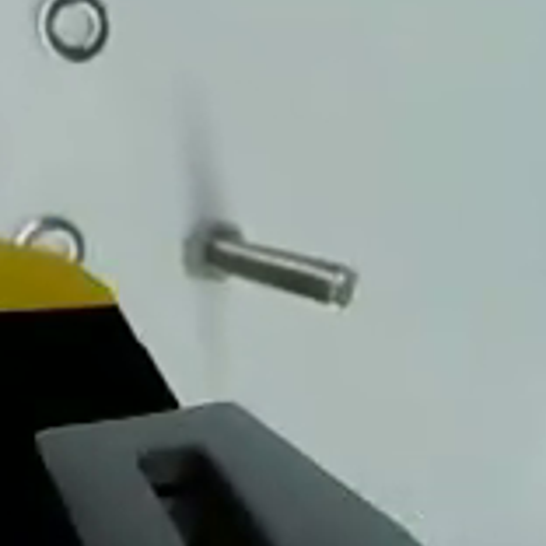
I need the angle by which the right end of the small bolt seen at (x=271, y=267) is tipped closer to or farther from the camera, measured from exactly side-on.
closer by 58°
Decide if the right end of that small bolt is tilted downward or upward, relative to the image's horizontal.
down
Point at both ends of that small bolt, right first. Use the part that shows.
(x=355, y=289) and (x=186, y=241)
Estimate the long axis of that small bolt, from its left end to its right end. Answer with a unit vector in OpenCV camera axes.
(0.52, 0.18, -0.84)
